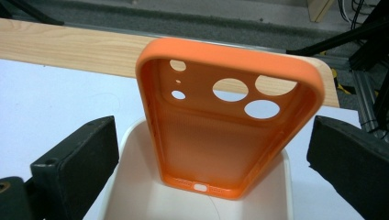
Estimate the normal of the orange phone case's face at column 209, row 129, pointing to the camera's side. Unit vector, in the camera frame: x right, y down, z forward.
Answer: [-0.20, 0.74, -0.64]
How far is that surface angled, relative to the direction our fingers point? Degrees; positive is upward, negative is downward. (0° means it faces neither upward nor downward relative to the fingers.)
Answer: -32
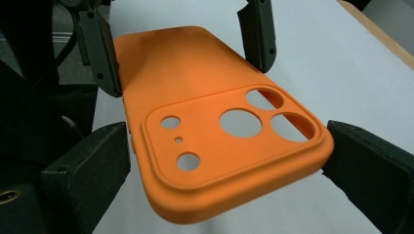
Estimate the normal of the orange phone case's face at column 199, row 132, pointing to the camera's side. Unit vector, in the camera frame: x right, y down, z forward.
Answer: [0.00, -0.77, -0.64]
